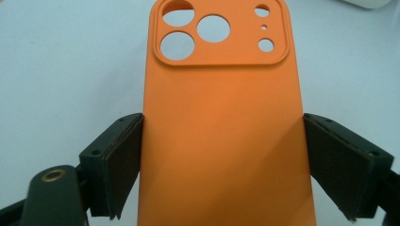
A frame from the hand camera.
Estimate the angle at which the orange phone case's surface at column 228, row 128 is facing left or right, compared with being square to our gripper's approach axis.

0 deg

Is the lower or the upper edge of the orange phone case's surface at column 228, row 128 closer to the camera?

lower

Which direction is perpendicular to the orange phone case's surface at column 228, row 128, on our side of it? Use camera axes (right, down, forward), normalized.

x=-0.01, y=-0.22, z=-0.98

